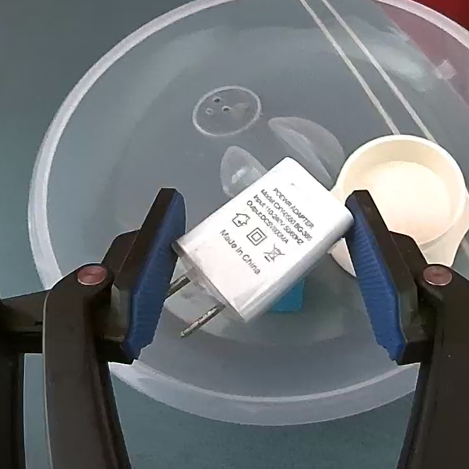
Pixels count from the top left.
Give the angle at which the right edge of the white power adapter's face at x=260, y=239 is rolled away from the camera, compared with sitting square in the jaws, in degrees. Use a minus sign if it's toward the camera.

3

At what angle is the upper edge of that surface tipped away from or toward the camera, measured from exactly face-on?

14° away

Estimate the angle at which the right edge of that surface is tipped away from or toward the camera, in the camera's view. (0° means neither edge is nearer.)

3° away

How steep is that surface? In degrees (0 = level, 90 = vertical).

15°

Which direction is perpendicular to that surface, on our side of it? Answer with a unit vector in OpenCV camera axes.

x=-0.01, y=-0.26, z=-0.97

